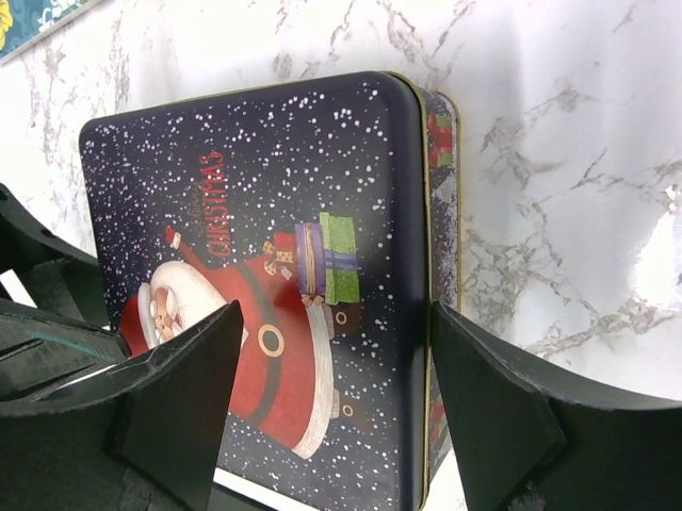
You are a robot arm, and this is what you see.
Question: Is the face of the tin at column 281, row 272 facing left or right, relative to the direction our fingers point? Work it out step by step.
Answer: Normal (right, down, forward): [-0.49, 0.20, -0.85]
Fingers: [-0.01, -0.76, 0.65]
Result: left

